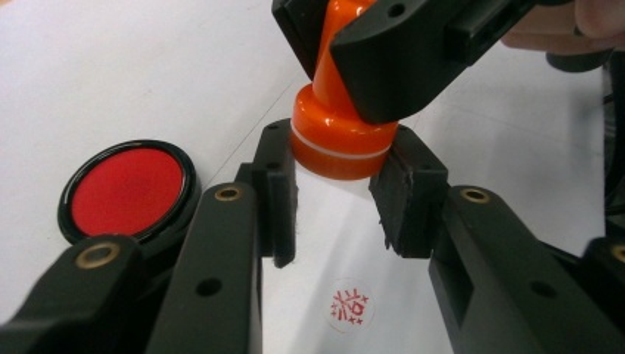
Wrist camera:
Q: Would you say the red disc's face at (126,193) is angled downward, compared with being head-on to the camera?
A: No.
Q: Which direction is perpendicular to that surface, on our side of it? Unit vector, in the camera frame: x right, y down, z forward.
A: x=0.00, y=-0.57, z=-0.82
